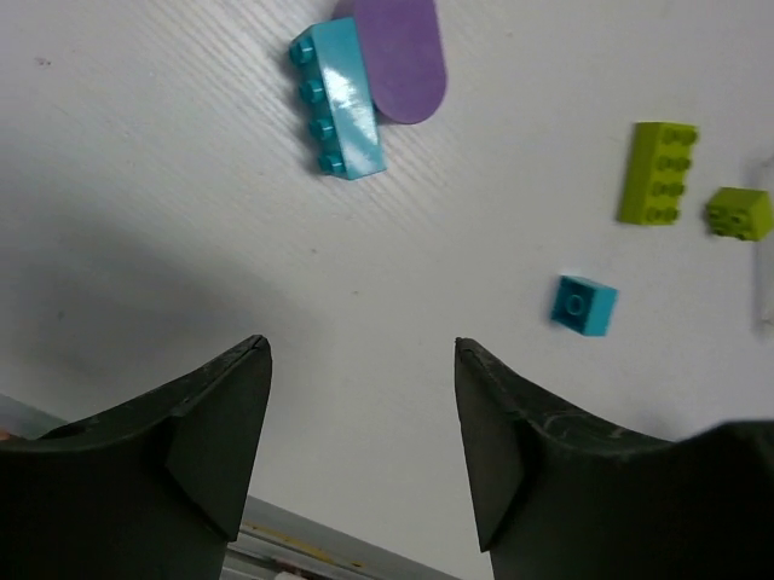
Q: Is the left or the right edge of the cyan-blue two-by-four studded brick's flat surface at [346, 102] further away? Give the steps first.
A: Normal (right, down, forward): [0.36, 0.32, -0.87]
Result: Right
